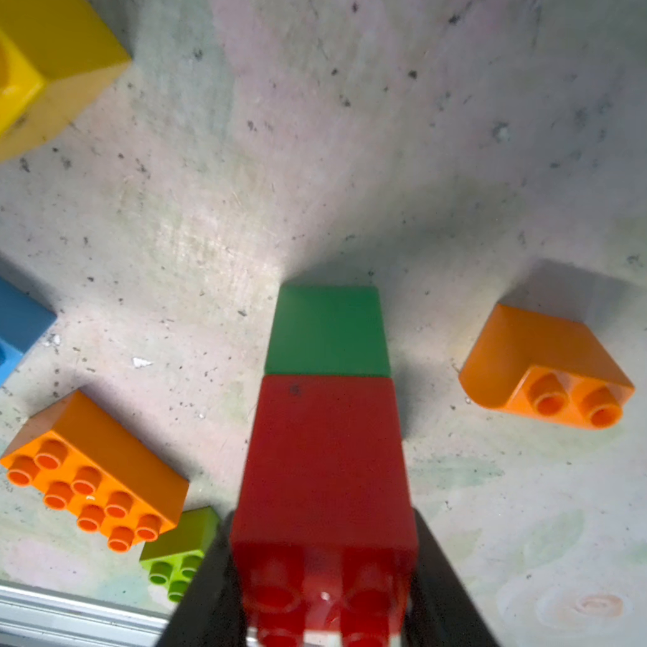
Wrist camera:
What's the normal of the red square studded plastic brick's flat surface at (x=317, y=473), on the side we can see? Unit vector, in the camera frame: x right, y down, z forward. [-0.03, -0.81, -0.58]
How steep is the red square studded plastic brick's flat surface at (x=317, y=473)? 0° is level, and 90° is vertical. 90°
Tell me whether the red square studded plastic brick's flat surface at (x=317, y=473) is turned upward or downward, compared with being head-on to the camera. upward
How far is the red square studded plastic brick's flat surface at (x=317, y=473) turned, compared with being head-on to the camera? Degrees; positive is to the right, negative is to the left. -2
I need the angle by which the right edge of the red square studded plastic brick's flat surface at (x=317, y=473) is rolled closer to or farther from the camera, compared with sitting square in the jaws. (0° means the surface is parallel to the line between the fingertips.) 3° closer to the camera
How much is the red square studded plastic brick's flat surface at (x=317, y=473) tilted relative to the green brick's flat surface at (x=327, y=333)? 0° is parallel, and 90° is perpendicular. 2°
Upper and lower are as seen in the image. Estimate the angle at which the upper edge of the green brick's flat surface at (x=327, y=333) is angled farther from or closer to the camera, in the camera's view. 52° farther from the camera
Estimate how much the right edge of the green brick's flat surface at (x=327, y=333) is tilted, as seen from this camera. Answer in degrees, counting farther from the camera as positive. 1
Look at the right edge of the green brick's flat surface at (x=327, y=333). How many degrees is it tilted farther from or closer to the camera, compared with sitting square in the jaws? 1° closer to the camera
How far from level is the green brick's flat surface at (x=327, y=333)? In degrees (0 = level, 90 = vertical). 89°
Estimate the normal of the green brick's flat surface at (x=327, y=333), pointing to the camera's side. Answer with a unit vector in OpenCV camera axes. [0.01, -0.80, -0.60]
